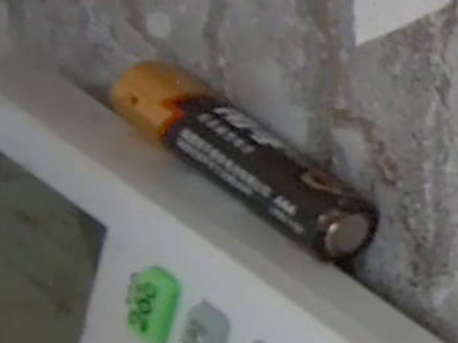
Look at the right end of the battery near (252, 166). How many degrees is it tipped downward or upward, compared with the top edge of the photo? down by 36 deg
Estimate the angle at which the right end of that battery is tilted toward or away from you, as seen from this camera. toward by 43 deg
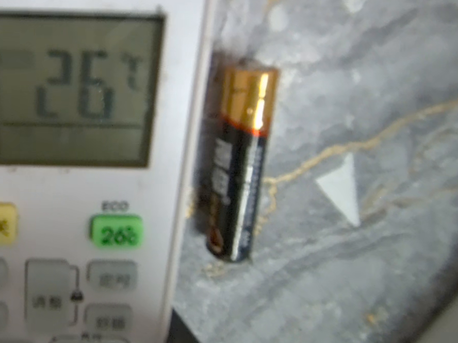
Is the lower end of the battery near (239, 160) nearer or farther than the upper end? farther
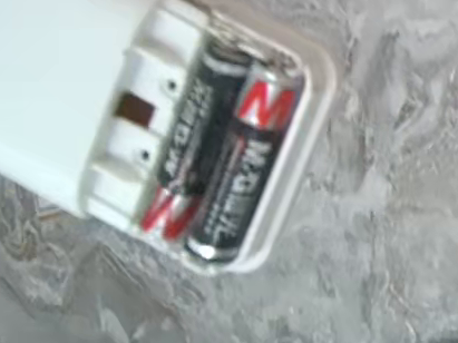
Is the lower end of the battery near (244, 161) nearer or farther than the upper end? farther
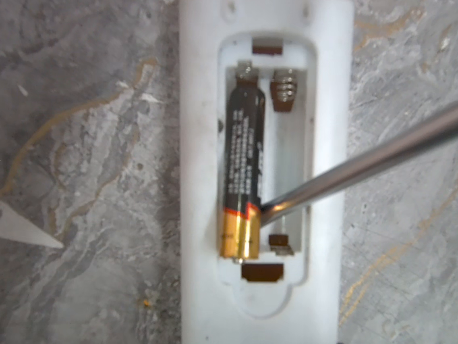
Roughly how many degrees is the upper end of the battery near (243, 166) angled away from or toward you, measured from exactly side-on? away by 12 deg
